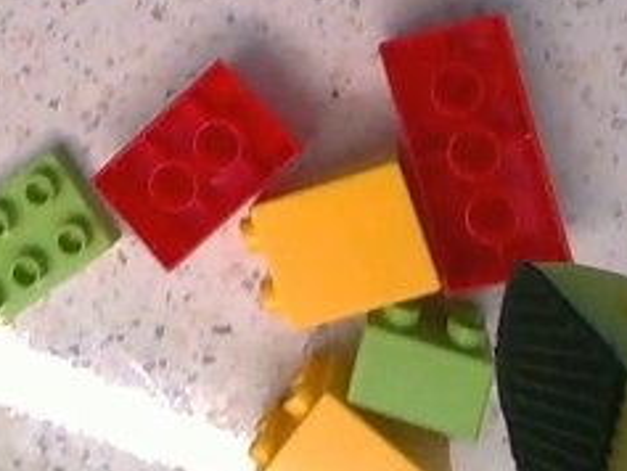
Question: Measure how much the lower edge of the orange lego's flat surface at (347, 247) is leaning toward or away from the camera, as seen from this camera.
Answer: Away by 13 degrees.

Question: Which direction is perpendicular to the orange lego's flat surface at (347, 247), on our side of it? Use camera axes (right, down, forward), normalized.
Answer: [-0.09, 0.22, -0.97]

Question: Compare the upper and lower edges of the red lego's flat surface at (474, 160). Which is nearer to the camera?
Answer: Upper.

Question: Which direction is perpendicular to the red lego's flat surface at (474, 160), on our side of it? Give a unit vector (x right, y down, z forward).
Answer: [-0.10, 0.21, -0.97]

